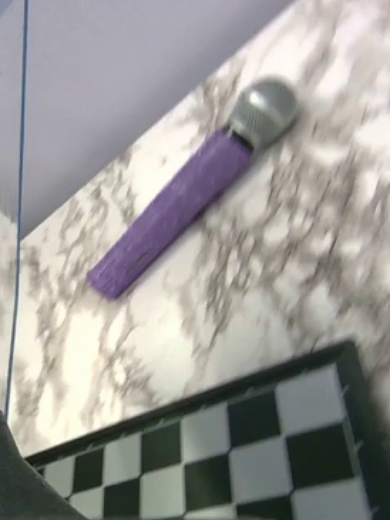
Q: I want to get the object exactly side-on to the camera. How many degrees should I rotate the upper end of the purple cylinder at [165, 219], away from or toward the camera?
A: Turn it 4° away from the camera.
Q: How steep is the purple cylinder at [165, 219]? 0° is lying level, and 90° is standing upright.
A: 3°.
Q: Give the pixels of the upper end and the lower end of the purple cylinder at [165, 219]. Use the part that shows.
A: [239, 139] and [98, 291]
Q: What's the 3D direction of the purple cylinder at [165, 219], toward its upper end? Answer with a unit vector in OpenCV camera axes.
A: x=0.68, y=-0.72, z=-0.09
